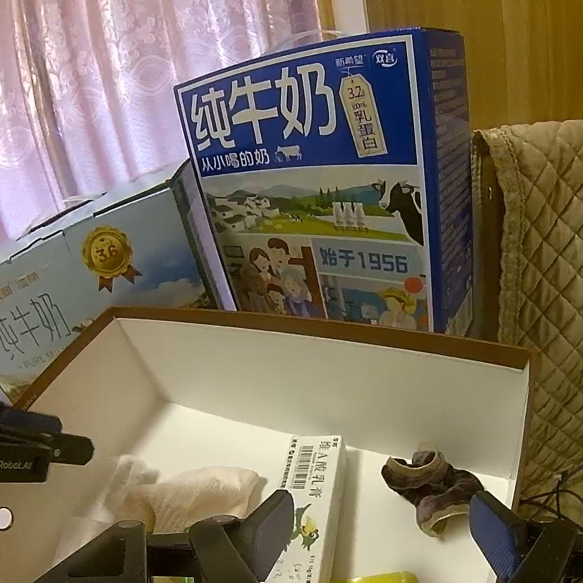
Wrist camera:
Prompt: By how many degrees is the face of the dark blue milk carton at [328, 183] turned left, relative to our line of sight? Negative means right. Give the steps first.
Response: Normal (right, down, forward): (-0.55, 0.50, -0.66)
Result: 32

